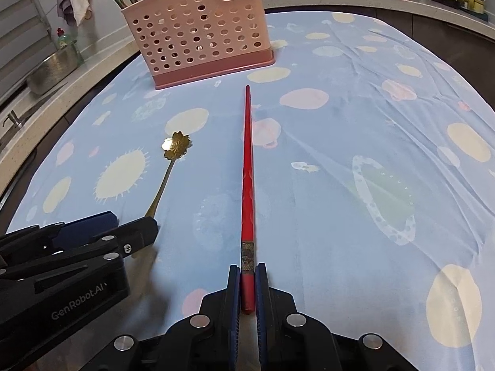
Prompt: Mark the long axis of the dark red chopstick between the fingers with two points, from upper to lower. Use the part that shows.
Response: (248, 85) and (247, 314)

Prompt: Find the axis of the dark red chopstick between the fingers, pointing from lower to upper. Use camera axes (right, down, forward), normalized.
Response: [0.00, -0.73, 0.68]

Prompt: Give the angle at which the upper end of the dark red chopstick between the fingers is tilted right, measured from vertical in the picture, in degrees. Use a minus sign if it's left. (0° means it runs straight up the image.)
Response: 0

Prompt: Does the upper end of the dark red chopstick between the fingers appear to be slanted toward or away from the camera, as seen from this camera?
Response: away

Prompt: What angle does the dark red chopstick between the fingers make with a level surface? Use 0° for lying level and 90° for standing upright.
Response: 2°

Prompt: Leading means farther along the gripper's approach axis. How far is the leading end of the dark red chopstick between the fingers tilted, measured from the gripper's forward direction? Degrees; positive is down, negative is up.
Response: -38

